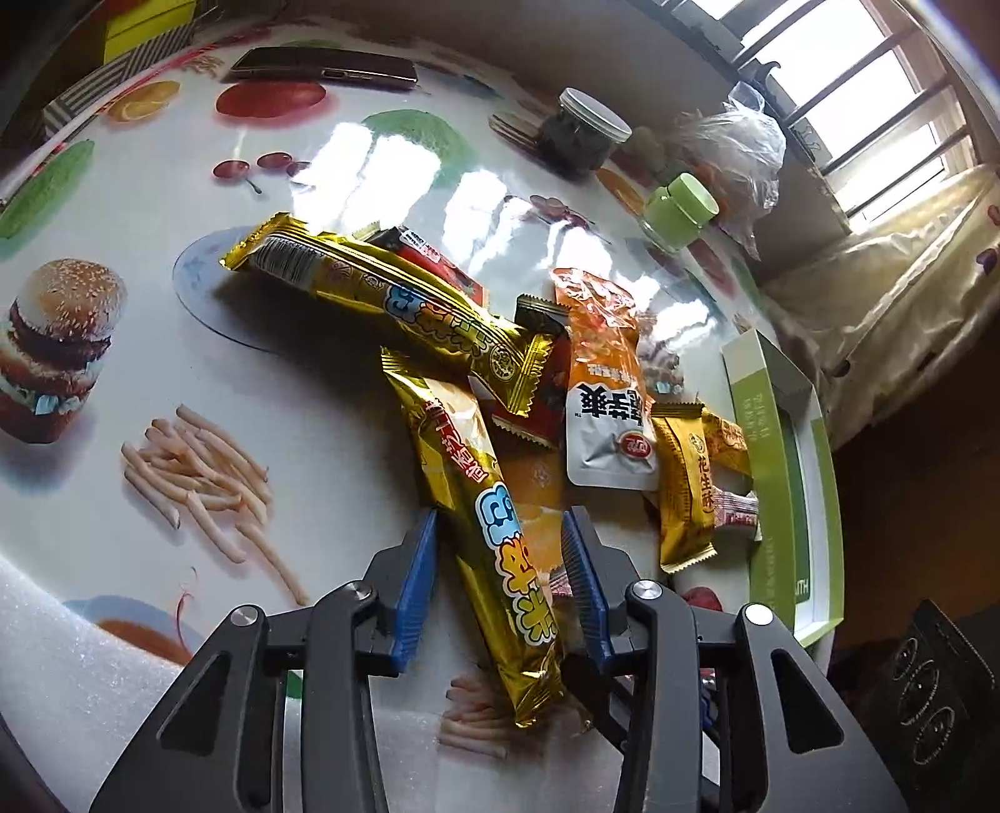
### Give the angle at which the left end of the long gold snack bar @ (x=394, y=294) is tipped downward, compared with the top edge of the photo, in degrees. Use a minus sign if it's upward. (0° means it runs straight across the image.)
-26

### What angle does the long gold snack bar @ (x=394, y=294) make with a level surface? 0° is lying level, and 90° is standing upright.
2°.

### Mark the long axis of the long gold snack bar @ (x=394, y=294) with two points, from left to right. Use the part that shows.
(x=237, y=224) and (x=549, y=375)

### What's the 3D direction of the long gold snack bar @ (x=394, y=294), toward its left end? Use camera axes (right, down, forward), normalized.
x=-0.87, y=-0.43, z=-0.24

